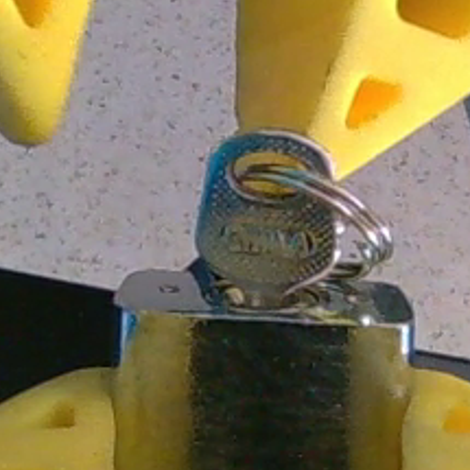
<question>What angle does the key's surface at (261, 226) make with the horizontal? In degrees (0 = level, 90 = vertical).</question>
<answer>27°</answer>
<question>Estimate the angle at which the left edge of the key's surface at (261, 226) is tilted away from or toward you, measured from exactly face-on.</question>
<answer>away by 3°</answer>
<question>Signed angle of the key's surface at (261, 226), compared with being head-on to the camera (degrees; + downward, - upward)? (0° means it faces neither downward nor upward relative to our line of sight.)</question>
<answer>-9</answer>
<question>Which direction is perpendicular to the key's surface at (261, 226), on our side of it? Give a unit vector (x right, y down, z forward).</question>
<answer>(-0.08, -0.14, -0.99)</answer>
